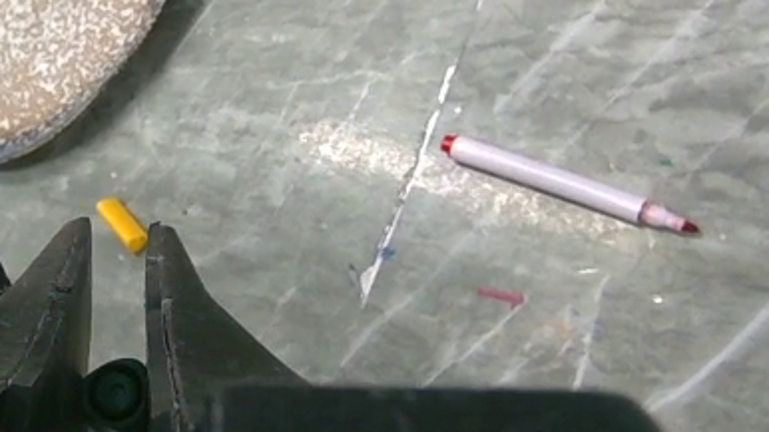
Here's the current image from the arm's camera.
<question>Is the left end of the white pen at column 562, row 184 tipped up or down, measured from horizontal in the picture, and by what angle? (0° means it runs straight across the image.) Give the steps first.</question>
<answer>Ends: left column 442, row 143; right column 699, row 231
Result: 19° up</answer>
